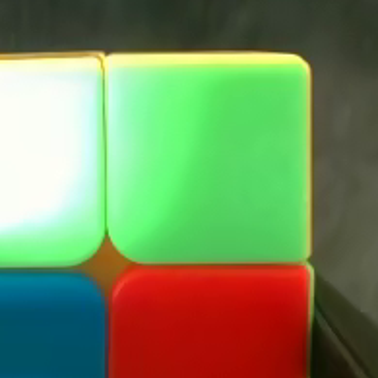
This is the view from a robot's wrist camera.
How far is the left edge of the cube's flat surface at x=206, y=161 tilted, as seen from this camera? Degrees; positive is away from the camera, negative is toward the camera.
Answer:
-8
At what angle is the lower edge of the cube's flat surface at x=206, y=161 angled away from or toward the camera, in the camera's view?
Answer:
away by 2 deg
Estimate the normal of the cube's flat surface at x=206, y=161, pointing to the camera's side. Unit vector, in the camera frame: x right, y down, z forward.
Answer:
x=0.11, y=0.08, z=-0.99
